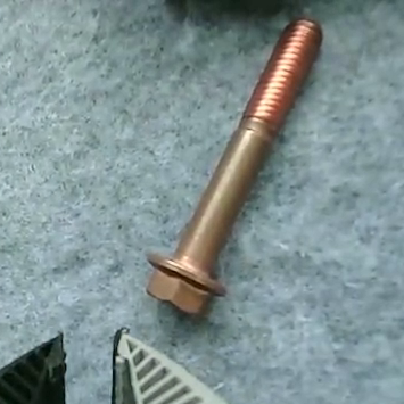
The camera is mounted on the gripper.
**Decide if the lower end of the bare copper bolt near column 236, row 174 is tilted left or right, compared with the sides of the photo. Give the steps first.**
Ends: lower column 172, row 305; upper column 311, row 20
Result: left

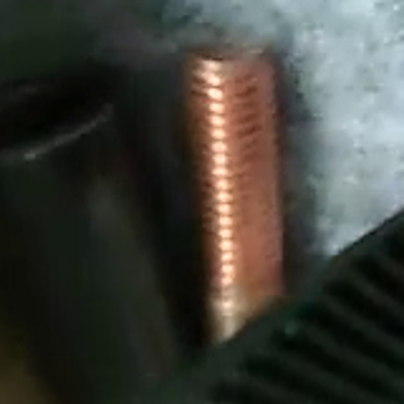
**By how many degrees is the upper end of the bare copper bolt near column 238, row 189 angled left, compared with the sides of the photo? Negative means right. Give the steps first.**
Ends: upper column 230, row 47; lower column 247, row 336
Result: 3

